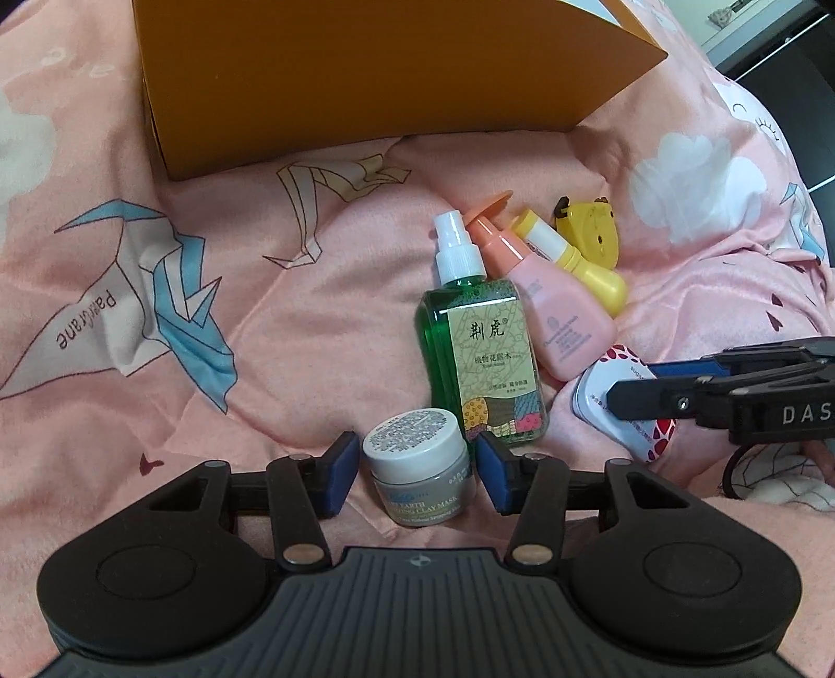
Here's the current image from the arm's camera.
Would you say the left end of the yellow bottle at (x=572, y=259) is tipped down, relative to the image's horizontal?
No.

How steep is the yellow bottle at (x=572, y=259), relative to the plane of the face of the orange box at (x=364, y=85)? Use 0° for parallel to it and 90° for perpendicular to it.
56 deg.

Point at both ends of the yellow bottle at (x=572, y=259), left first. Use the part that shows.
(x=515, y=219) and (x=627, y=303)

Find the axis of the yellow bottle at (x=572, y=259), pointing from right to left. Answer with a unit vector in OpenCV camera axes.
(-0.83, -0.56, 0.02)

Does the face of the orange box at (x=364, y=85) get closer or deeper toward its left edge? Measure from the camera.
Closer.

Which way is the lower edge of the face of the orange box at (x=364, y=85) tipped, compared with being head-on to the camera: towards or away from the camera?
Away.

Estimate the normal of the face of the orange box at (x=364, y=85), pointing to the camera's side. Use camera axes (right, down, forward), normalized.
(0.38, 0.93, -0.04)

